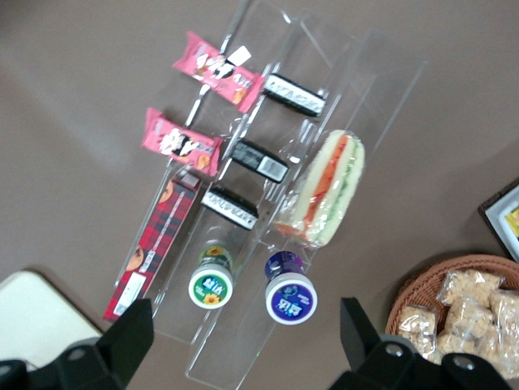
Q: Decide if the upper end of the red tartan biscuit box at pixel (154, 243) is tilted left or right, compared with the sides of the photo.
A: Right.
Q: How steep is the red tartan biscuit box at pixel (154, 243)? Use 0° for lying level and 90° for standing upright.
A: 0 degrees.
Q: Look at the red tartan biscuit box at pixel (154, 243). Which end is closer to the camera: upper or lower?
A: The upper end.
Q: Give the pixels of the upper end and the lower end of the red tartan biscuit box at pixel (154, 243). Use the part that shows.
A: (190, 175) and (113, 321)
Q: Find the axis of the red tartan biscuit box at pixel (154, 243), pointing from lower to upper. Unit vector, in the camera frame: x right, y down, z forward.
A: [0.50, -0.85, -0.20]
